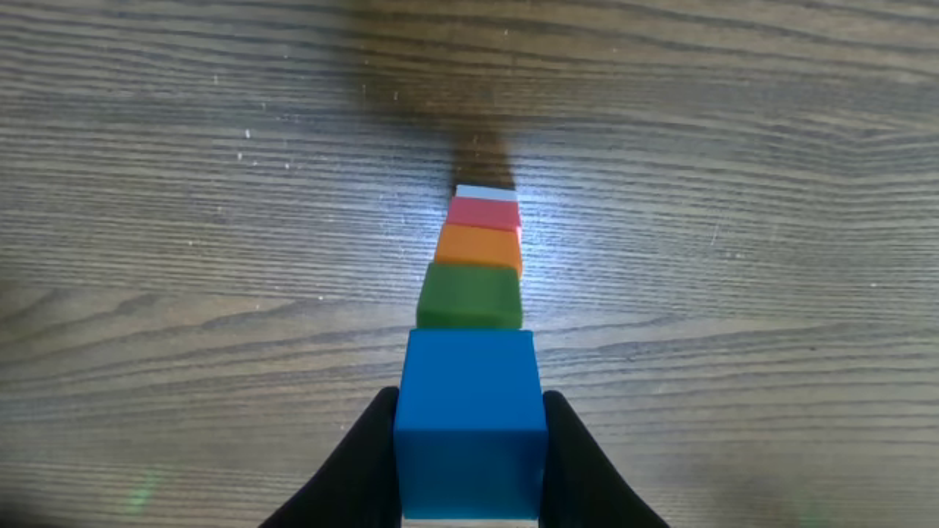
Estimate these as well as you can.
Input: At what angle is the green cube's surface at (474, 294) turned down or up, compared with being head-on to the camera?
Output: 55 deg up.
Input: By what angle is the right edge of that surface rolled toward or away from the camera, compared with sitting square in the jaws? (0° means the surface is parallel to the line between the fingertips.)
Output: 5 deg away from the camera.
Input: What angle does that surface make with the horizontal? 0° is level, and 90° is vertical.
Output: 82 deg.
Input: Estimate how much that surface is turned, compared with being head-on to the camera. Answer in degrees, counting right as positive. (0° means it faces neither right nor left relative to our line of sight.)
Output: 4
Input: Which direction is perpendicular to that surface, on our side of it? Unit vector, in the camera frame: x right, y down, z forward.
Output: (0.04, -0.85, -0.53)
